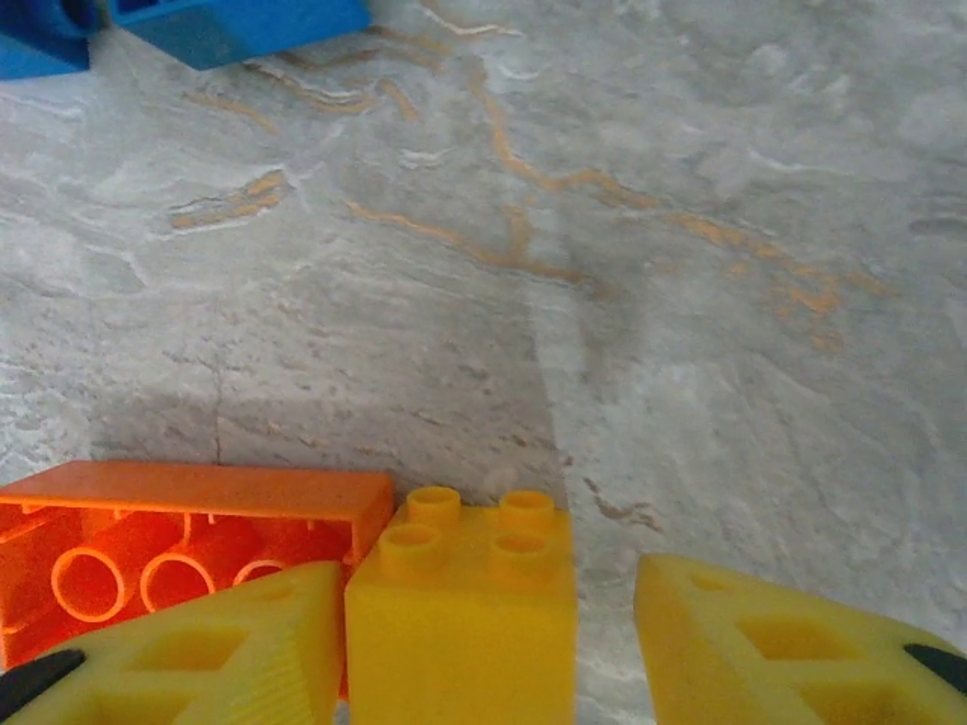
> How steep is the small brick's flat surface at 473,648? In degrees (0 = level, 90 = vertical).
3°
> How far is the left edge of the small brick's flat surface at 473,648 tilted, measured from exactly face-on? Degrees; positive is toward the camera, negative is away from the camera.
-8
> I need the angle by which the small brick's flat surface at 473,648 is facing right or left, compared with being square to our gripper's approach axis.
left by 6°
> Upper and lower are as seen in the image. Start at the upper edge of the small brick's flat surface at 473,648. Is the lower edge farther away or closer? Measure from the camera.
farther away
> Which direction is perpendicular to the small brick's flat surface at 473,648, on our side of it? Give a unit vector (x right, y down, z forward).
x=-0.10, y=0.19, z=-0.98
